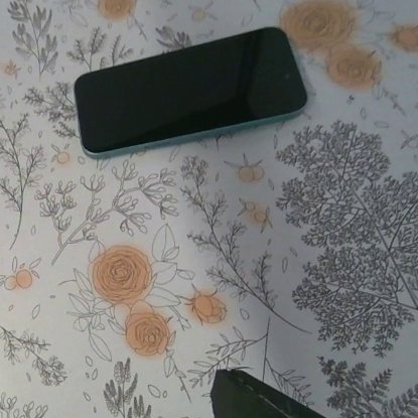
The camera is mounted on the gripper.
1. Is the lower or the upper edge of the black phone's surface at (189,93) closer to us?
The lower edge
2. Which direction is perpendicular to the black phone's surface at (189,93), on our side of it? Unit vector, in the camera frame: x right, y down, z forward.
x=0.10, y=-0.37, z=-0.93
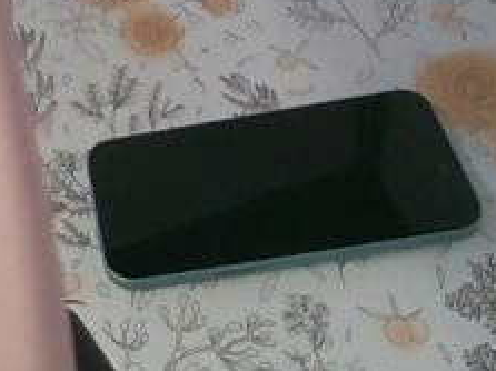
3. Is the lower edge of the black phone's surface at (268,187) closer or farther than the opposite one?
Closer
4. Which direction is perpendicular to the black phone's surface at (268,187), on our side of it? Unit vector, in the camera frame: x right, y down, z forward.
x=0.02, y=-0.54, z=-0.84
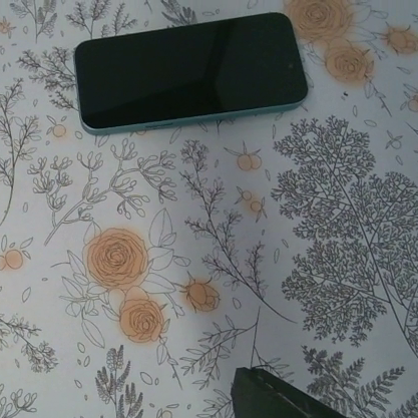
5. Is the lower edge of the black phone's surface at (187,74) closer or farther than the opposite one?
Closer
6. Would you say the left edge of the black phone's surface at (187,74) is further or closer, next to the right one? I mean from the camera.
Closer
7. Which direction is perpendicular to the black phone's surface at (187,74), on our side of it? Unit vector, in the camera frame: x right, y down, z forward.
x=0.22, y=-0.31, z=-0.93
